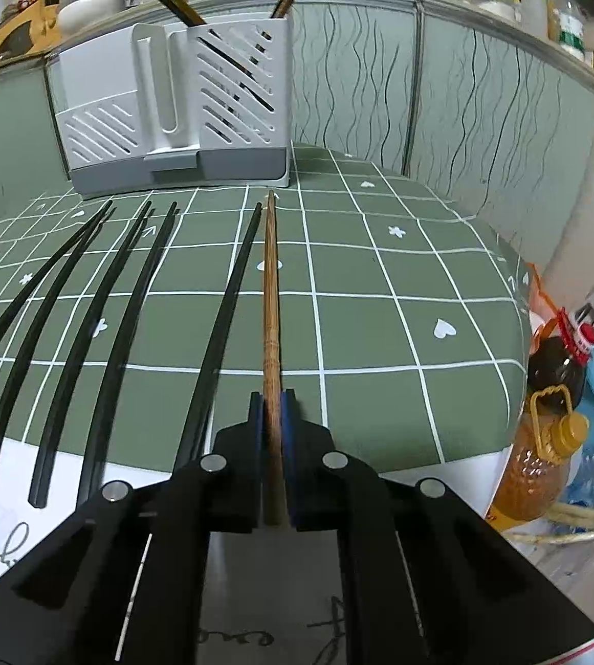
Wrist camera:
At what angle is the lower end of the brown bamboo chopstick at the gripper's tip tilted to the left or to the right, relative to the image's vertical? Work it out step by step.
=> Ends: lower 274,525; upper 269,191
Result: 1 deg right
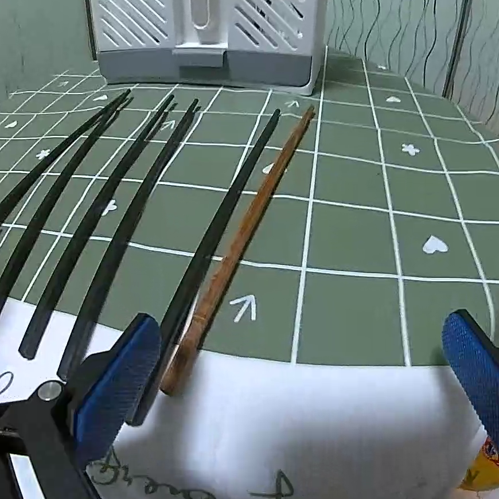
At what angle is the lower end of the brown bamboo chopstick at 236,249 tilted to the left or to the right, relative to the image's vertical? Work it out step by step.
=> Ends: lower 167,394; upper 312,105
Result: 27 deg left
